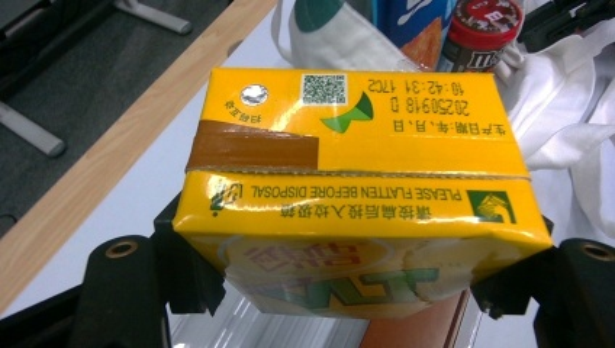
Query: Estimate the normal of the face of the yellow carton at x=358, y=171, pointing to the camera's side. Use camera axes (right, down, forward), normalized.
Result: [-0.03, -0.47, -0.88]
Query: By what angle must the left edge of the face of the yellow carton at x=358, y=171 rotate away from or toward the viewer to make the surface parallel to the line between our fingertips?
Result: turn it 2° toward the viewer
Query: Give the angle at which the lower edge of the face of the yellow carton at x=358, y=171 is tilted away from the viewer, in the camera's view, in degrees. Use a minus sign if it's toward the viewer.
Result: -28
